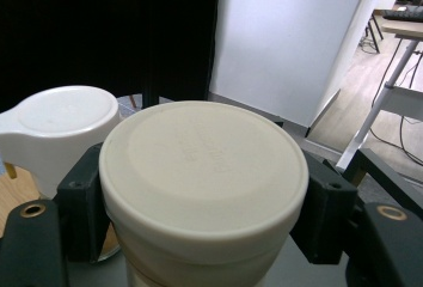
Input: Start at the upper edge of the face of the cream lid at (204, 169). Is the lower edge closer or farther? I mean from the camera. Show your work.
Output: Normal (right, down, forward): [0.11, -0.76, -0.64]
Result: Closer.
